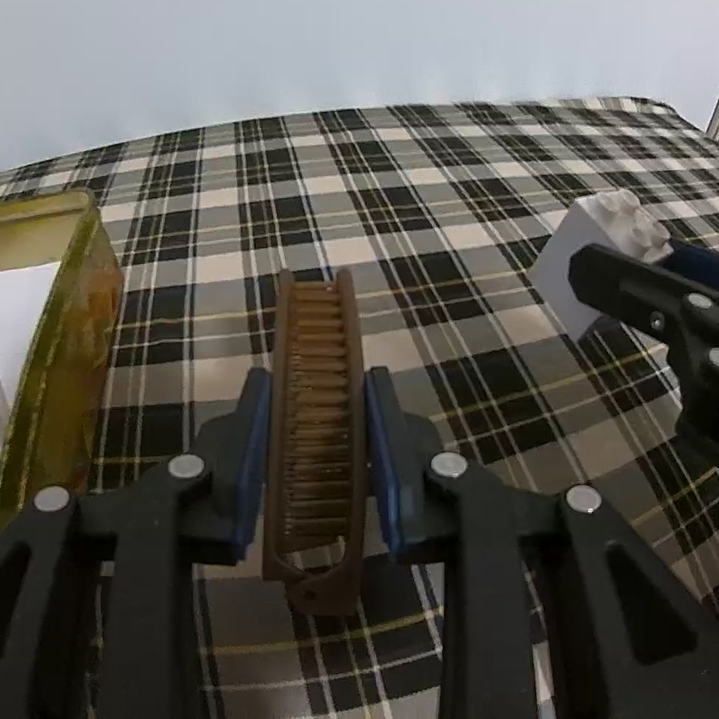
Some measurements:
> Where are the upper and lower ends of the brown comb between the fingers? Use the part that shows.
x=325, y=271 and x=309, y=614
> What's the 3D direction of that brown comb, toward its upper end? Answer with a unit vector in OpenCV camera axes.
x=-0.01, y=-0.89, z=0.45
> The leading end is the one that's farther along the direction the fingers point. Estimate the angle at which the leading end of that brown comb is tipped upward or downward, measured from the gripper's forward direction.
up by 37°
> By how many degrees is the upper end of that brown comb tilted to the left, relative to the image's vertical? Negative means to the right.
-3
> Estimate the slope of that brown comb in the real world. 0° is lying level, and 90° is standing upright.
11°
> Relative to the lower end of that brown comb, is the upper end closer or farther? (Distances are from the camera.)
farther
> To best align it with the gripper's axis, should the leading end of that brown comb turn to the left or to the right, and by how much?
turn it left by 3°
